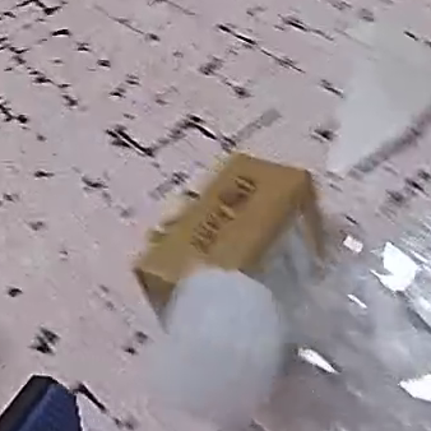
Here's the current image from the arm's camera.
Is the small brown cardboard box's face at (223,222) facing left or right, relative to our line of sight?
Left.
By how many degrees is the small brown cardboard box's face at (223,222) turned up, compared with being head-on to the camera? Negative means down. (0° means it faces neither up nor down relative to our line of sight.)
45
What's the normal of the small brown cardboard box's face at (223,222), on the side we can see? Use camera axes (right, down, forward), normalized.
(-0.25, -0.69, -0.67)
